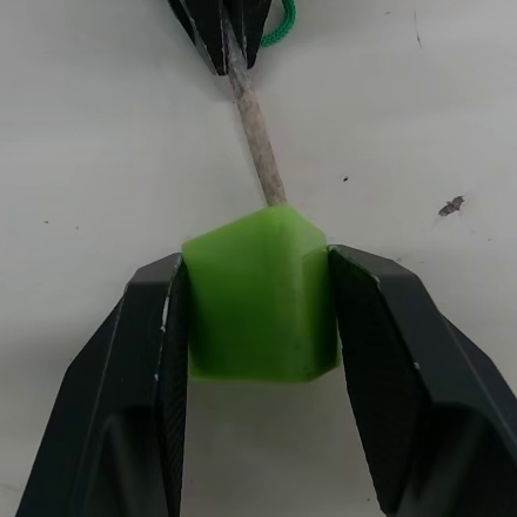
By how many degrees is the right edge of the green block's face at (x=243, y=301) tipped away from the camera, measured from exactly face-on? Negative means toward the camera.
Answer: -31
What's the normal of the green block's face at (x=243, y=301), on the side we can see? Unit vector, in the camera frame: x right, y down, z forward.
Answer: x=-0.48, y=0.02, z=-0.88
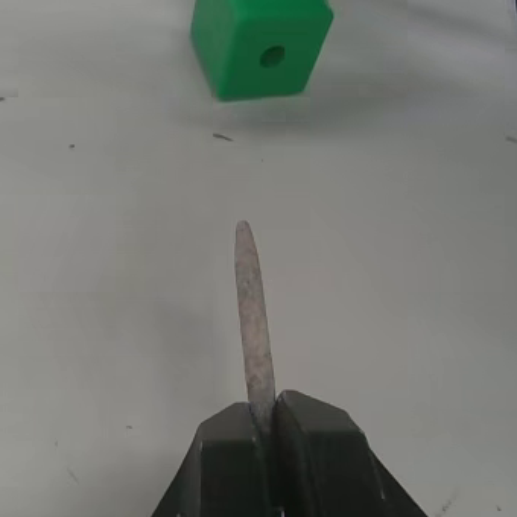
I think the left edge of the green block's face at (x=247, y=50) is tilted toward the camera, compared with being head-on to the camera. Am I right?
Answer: yes
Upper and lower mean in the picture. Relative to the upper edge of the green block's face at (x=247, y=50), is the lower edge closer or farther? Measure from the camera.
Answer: farther
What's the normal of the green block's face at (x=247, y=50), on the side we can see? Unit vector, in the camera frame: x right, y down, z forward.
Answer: x=0.31, y=0.81, z=-0.49
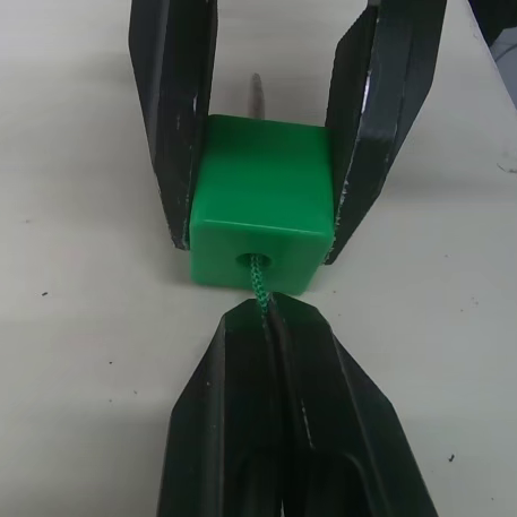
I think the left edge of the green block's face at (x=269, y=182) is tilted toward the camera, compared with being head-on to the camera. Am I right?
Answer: yes
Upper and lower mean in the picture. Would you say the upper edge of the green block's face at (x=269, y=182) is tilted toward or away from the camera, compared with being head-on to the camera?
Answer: away from the camera
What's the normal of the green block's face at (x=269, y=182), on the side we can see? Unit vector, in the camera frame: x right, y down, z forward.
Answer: x=0.13, y=-0.47, z=-0.87
